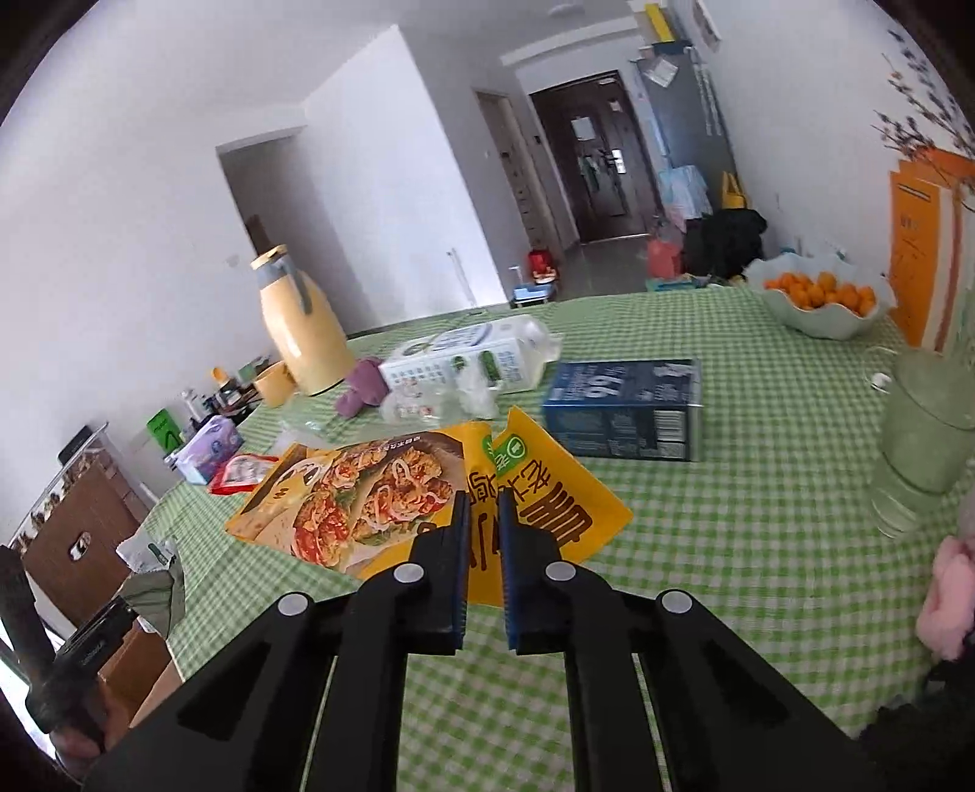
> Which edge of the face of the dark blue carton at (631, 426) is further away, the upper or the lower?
the lower edge
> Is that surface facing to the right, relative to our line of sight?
no
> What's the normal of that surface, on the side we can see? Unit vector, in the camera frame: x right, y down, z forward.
[-0.43, 0.59, -0.68]
